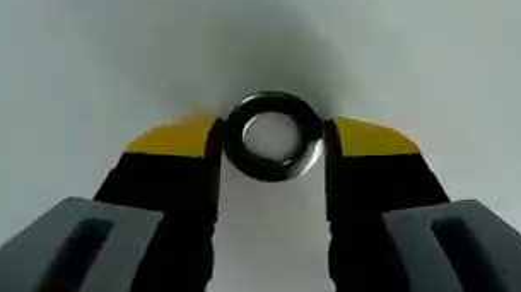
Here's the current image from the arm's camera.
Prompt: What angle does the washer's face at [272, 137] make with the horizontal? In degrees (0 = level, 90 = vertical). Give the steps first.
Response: Normal (right, down, forward): [0.17, 0.15, -0.97]
Up: [0.00, 0.34, -0.94]
Result: 15°.

